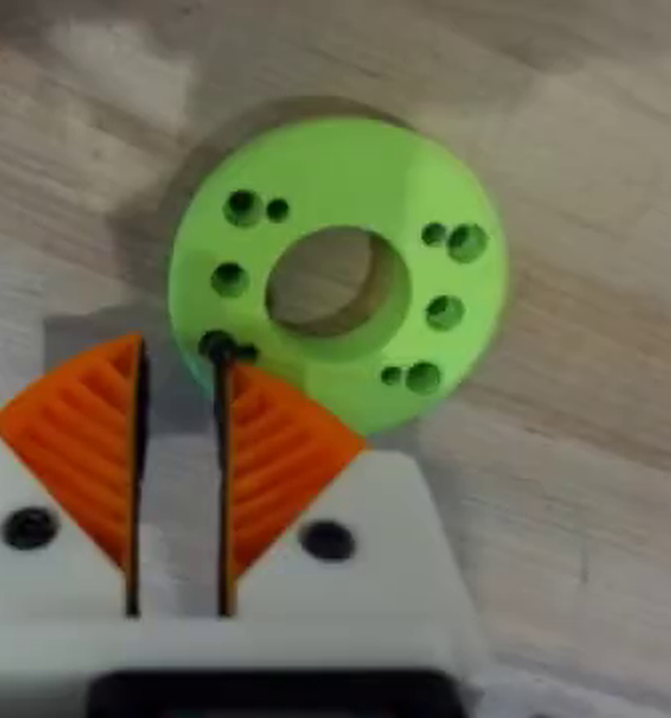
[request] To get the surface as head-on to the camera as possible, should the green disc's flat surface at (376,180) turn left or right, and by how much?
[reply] turn it left by 13°
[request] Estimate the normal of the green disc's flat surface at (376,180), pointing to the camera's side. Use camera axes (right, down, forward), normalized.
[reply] (0.17, 0.34, -0.93)
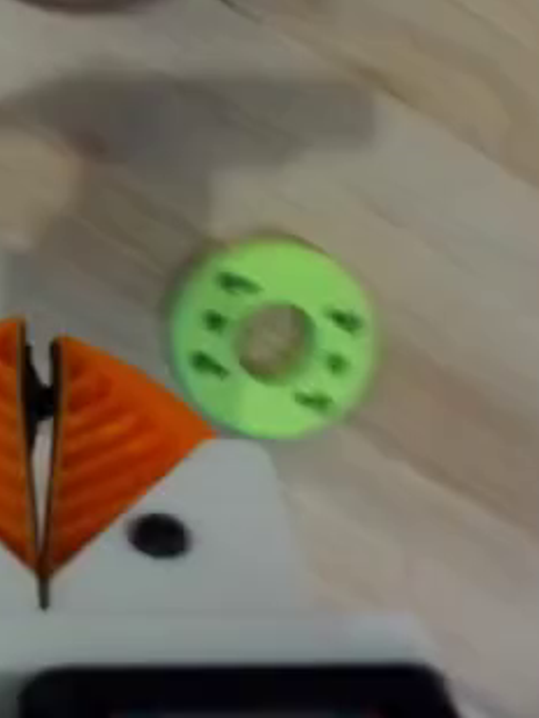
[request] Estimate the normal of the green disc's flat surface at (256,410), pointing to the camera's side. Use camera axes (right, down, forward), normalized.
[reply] (0.26, 0.27, -0.93)
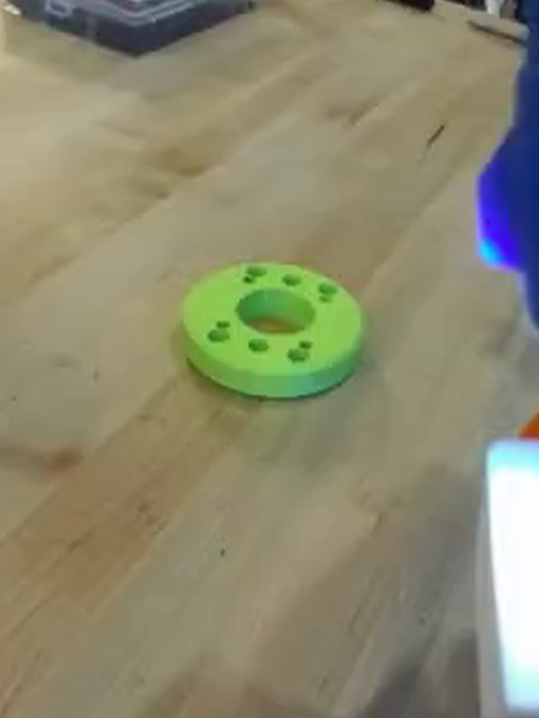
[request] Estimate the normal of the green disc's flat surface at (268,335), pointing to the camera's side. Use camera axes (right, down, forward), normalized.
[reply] (0.07, -0.74, -0.67)
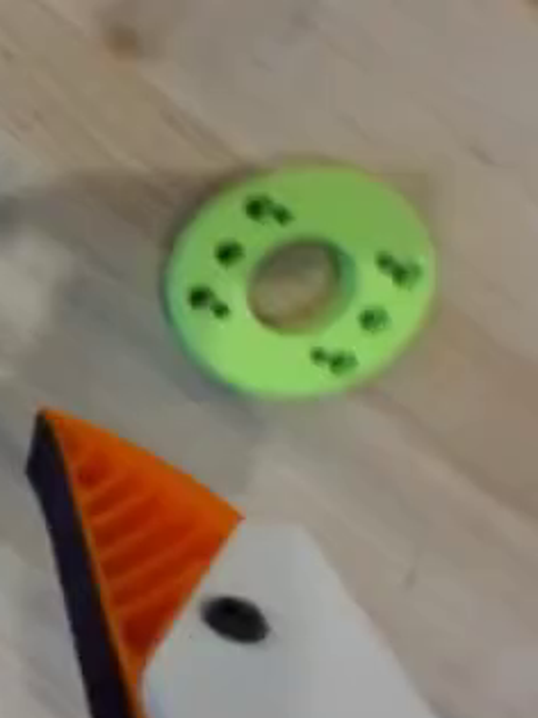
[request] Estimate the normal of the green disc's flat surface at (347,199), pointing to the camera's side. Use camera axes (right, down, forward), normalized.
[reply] (0.23, 0.13, -0.97)
